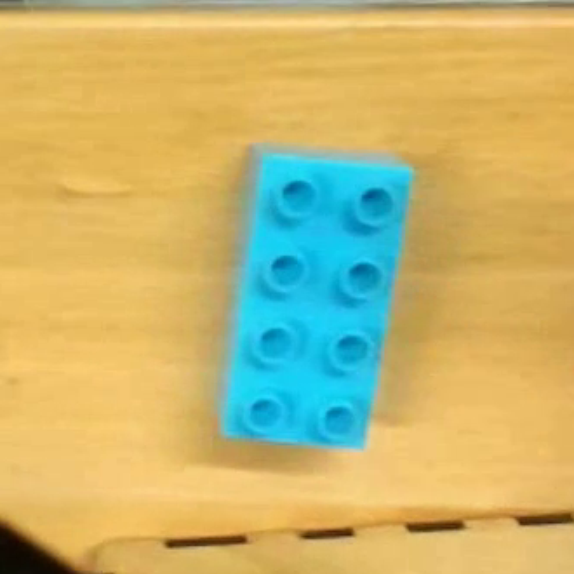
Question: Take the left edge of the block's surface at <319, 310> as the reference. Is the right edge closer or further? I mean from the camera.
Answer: further

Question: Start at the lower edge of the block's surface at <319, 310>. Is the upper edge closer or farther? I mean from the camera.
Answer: closer

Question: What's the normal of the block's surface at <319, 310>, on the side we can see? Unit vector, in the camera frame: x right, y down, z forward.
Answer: (0.13, 0.25, -0.96)

